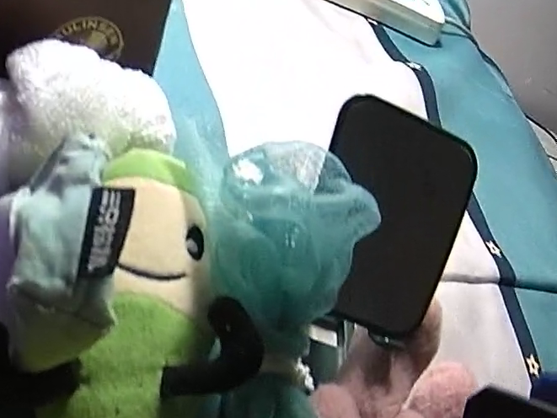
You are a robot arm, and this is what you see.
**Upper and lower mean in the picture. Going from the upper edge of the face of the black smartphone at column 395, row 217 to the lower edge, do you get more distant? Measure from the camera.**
yes

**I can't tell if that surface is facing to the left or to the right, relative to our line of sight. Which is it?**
to the right

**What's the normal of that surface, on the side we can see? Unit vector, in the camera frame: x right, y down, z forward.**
x=0.27, y=0.22, z=-0.94

